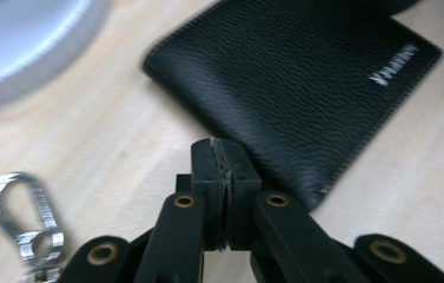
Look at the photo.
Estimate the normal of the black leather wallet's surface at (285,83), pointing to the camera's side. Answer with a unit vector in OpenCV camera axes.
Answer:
[0.11, -0.32, -0.94]
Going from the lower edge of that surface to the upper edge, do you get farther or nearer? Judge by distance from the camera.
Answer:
farther
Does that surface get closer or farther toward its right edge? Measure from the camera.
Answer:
farther
